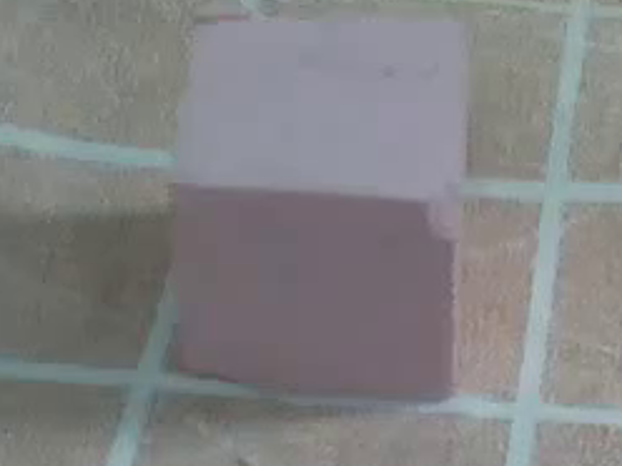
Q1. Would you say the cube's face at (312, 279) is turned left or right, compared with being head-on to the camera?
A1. Left

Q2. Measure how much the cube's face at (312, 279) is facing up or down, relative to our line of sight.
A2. Down by 45 deg

